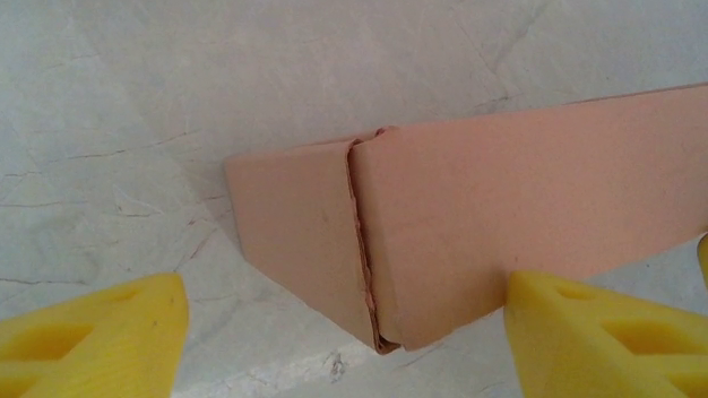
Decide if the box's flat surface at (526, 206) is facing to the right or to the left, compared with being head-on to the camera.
right
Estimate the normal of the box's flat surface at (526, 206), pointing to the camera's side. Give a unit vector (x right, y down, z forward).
x=0.46, y=0.07, z=-0.89
